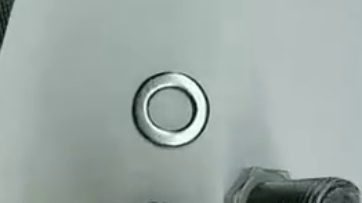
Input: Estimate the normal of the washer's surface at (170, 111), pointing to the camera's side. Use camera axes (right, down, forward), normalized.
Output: (0.07, -0.29, -0.96)
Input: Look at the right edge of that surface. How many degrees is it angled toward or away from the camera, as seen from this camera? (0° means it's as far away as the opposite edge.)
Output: away from the camera by 2 degrees
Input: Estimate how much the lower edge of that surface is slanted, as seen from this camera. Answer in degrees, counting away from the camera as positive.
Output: -15
